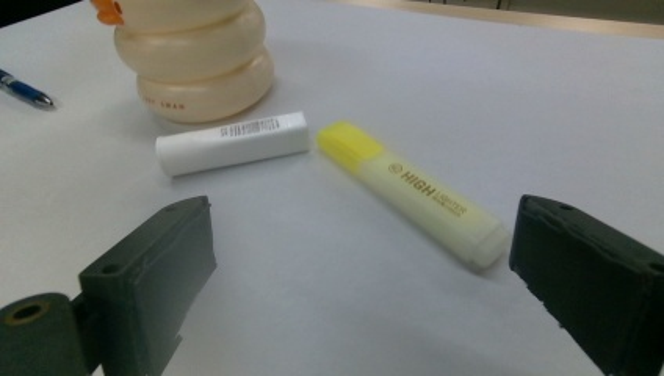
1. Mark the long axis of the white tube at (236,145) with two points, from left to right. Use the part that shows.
(158,161) and (308,131)
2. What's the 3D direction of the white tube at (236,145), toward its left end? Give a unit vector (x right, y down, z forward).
(-0.96, 0.22, -0.16)
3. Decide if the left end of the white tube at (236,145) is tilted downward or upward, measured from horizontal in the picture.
Downward.
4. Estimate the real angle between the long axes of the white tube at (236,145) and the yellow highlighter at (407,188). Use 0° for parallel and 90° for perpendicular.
69 deg.
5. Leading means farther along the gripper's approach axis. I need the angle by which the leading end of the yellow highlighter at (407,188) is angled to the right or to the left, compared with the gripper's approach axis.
39 deg to the left.
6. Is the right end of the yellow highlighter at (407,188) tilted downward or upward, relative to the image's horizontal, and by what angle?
36 deg downward.
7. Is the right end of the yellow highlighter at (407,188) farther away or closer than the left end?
Closer.
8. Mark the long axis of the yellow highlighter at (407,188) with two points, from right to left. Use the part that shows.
(500,257) and (323,126)
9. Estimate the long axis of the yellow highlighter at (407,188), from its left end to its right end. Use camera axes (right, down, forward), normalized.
(0.60, 0.53, -0.60)
